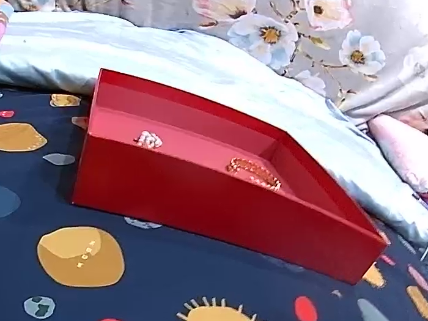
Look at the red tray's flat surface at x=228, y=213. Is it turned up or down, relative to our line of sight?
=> down
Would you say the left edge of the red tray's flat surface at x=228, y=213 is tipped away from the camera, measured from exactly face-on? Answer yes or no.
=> no
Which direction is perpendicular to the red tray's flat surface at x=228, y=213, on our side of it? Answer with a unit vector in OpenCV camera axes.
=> [0.21, 0.41, -0.89]
